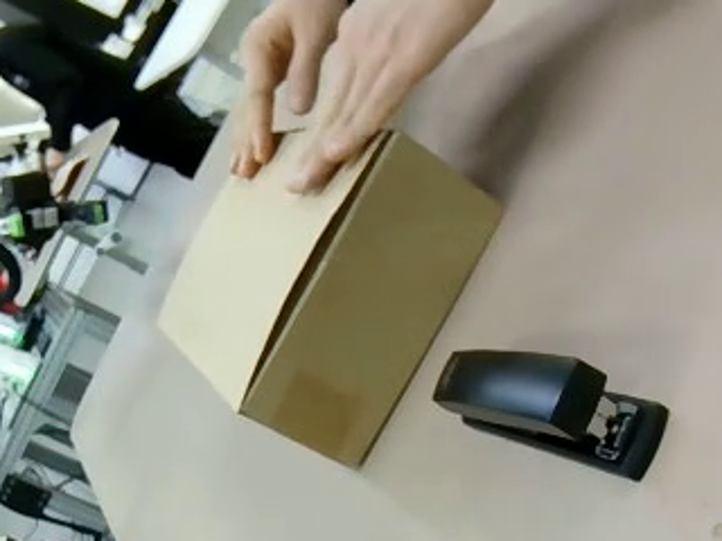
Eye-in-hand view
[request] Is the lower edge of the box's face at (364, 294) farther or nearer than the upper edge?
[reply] farther
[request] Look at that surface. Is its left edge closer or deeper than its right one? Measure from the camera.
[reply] closer
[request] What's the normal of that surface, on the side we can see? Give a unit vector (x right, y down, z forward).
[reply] (0.35, 0.22, -0.91)
